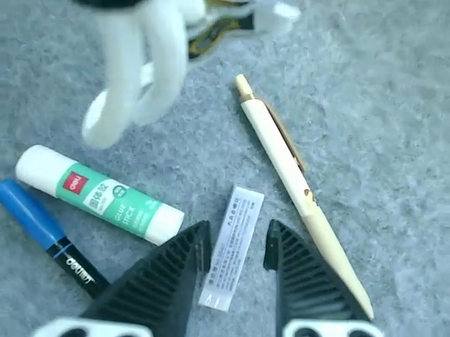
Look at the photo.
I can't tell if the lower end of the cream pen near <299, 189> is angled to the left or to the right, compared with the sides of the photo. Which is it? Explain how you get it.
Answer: Ends: lower <370, 319>; upper <238, 75>
Result: to the right
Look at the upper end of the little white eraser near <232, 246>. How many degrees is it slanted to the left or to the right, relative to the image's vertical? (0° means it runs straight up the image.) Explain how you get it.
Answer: Ends: upper <249, 190>; lower <213, 309>
Result: 17° to the right
